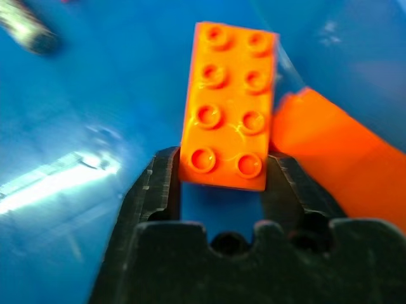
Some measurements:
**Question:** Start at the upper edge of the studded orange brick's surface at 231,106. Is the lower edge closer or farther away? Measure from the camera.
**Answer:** Closer.

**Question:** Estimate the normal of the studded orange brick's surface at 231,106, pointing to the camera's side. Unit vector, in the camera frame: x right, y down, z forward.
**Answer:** x=-0.08, y=-0.13, z=-0.99

